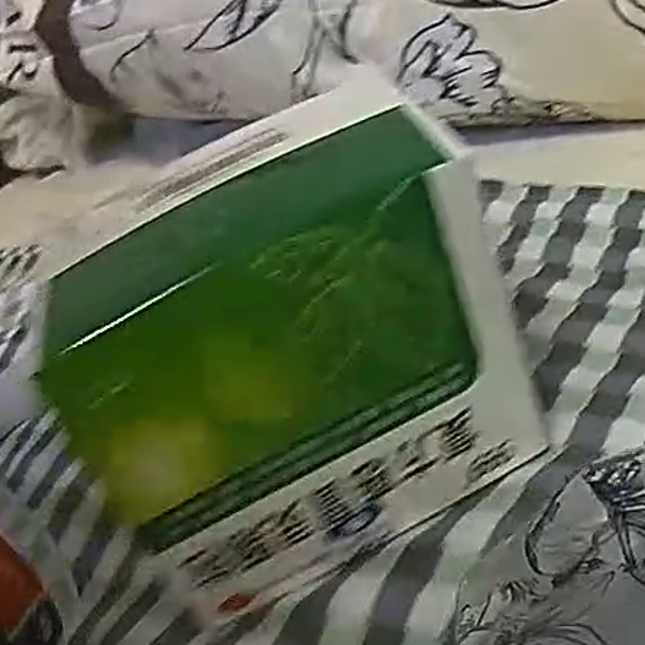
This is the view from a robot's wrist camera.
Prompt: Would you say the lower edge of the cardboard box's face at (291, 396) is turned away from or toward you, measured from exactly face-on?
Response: Away.

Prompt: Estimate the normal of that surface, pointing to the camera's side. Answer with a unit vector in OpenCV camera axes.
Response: (0.19, 0.41, -0.89)

